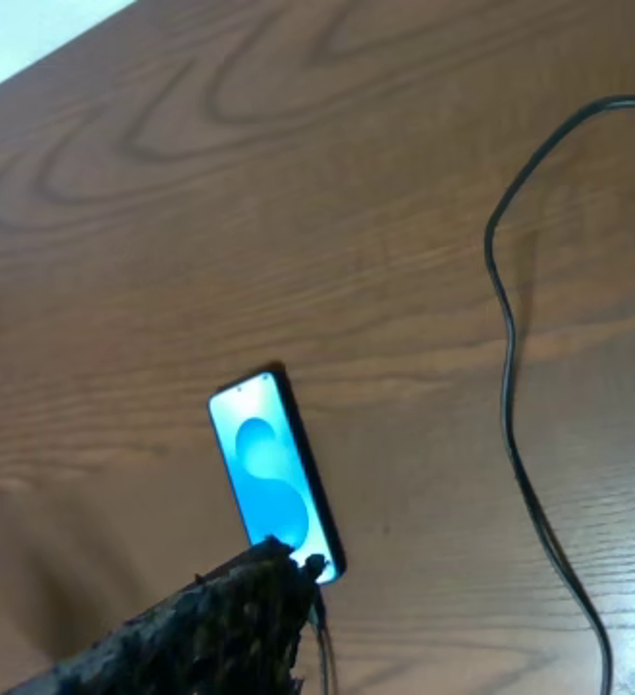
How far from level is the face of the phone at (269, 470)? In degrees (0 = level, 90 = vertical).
1°.

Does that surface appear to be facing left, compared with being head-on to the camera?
Yes.

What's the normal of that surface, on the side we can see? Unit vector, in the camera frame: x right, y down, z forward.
x=-0.69, y=0.06, z=-0.72

